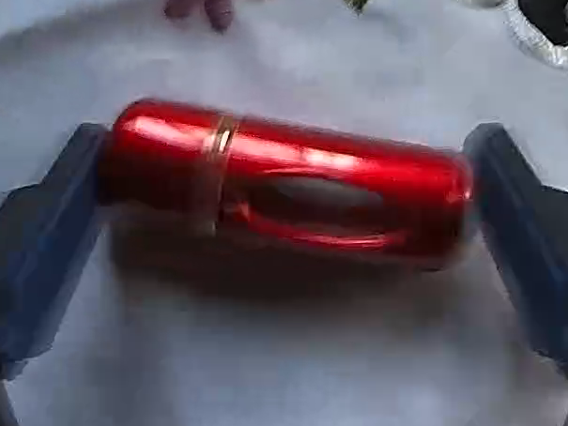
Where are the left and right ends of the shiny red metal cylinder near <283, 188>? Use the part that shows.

<102, 138> and <468, 223>

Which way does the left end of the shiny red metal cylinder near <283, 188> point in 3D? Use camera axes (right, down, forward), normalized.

[-0.97, -0.23, 0.04]

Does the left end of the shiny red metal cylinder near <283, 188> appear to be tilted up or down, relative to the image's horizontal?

up

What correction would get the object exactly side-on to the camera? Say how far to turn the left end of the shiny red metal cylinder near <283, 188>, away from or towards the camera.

turn it 3° towards the camera

